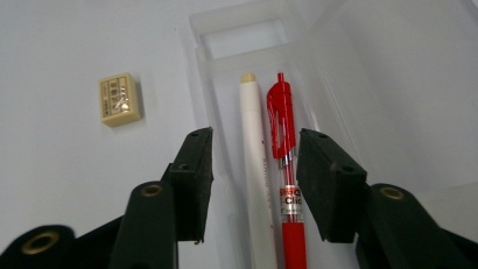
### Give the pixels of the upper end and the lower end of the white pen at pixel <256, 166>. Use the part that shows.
<247, 73> and <264, 268>

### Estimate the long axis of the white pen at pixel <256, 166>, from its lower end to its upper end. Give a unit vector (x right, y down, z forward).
x=-0.06, y=-0.95, z=0.31

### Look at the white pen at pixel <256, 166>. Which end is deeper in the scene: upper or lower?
the upper end

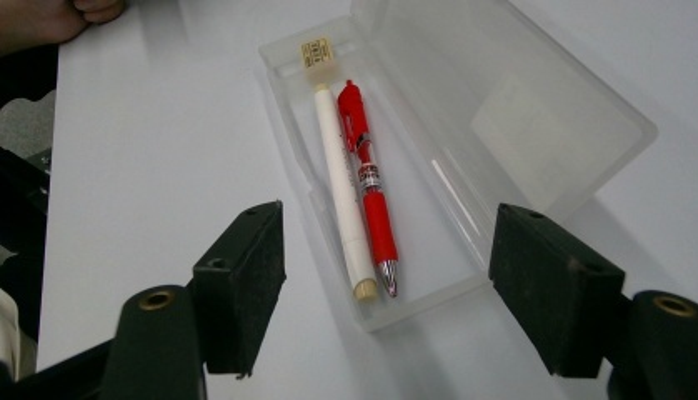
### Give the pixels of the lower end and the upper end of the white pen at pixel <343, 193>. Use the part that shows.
<366, 301> and <321, 84>

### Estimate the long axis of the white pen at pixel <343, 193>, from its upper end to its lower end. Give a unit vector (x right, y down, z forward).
x=0.18, y=0.82, z=-0.54

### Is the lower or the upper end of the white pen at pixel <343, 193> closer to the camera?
the lower end

